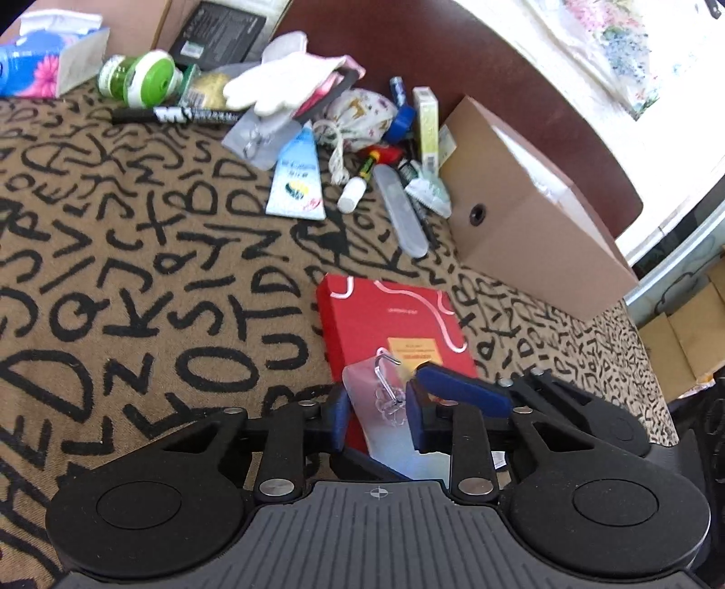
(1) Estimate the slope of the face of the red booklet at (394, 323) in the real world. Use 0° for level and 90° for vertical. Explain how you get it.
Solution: Normal (right, down, forward): x=0.47, y=-0.57, z=-0.68
Up: x=0.48, y=-0.58, z=-0.66
Result: 1 degree
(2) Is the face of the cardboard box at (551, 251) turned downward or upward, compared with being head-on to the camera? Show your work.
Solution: Normal (right, down, forward): x=0.01, y=0.80, z=-0.60
Result: downward
